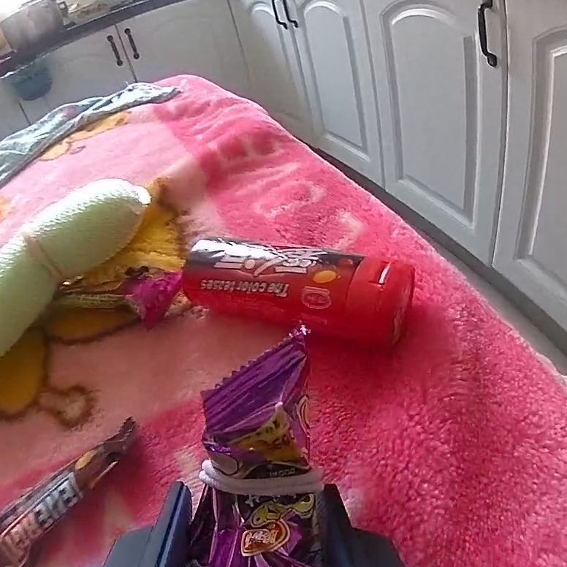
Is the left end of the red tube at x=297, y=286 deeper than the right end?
Yes
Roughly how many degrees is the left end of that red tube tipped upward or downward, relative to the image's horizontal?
10 degrees up
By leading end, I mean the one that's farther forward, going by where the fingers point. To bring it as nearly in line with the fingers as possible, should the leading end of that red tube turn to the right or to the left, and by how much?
Turn it 58 degrees right
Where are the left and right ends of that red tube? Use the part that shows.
x=183, y=268 and x=409, y=309
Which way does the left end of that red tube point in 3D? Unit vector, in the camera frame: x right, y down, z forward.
[-0.88, -0.15, 0.46]
